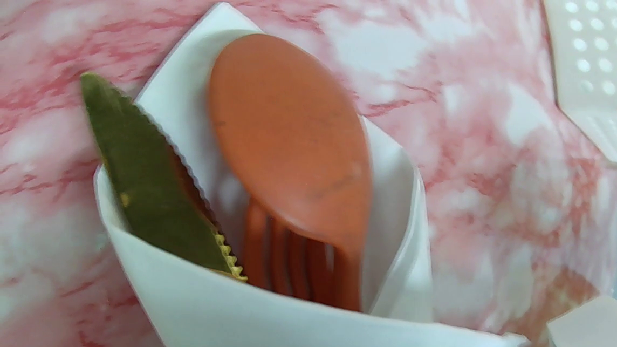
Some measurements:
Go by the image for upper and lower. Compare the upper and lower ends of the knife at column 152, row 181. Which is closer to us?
Lower.
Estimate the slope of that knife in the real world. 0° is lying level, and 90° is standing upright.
22 deg.
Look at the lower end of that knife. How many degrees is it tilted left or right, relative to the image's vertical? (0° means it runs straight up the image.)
Right by 35 deg.
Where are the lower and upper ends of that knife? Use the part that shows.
column 234, row 289 and column 84, row 73
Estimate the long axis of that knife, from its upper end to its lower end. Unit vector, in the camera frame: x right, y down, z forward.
[0.61, 0.79, -0.07]
